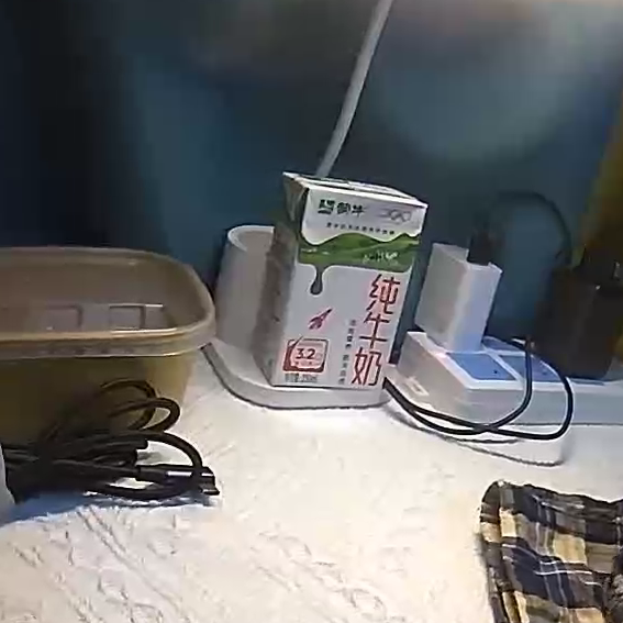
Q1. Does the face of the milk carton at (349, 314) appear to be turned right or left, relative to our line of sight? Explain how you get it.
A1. Normal (right, down, forward): x=0.30, y=0.36, z=-0.88
Result: right

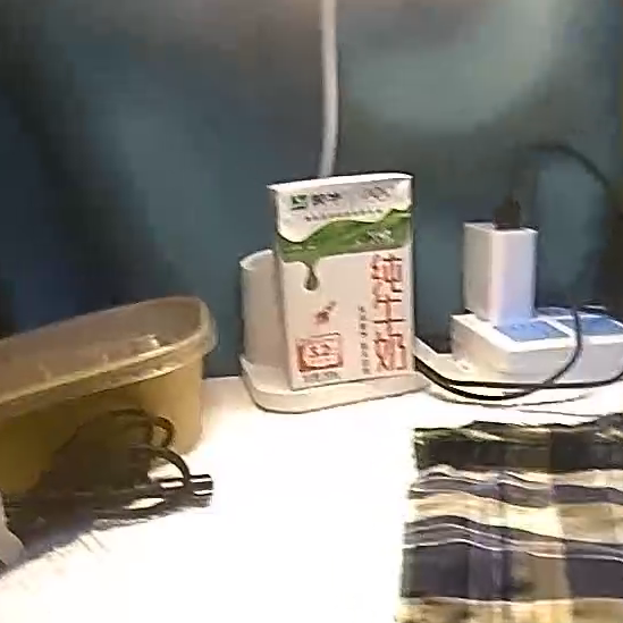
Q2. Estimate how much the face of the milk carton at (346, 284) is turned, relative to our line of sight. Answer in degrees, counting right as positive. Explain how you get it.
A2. Normal (right, down, forward): x=0.12, y=0.20, z=-0.97
Result: 10

